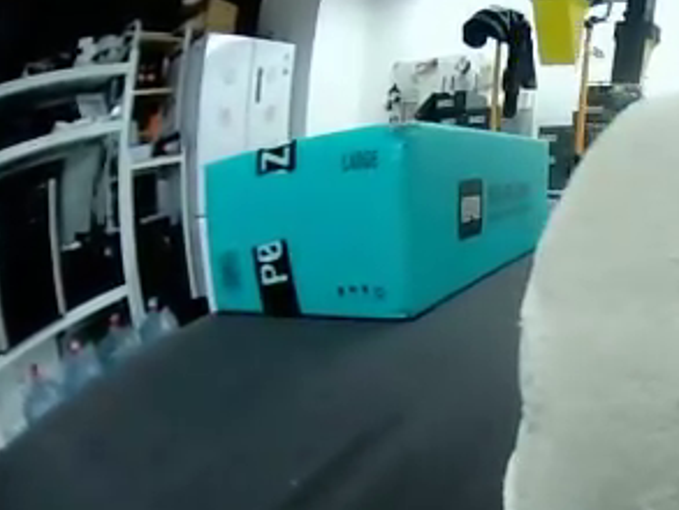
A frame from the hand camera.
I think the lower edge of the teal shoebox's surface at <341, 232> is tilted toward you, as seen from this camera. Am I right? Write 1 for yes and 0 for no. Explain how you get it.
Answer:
Normal (right, down, forward): x=-0.61, y=0.21, z=-0.76
Result: 0
